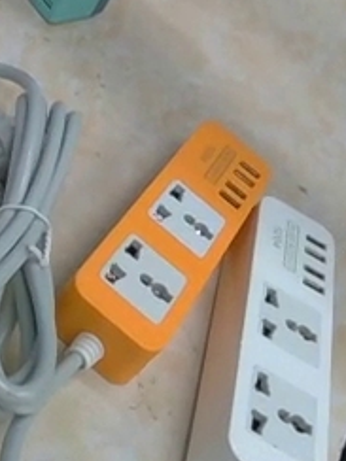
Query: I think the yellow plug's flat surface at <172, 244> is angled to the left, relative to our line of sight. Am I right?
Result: nope
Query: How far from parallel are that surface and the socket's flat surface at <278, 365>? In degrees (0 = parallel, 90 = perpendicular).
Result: 1°
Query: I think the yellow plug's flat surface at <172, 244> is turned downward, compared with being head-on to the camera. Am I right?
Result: nope
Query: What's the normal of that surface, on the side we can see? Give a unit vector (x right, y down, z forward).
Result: [0.50, -0.54, -0.68]
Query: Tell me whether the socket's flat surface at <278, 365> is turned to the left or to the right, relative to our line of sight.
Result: right
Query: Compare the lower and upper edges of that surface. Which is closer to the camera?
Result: lower
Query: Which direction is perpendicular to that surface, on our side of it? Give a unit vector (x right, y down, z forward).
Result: [0.51, -0.55, -0.66]
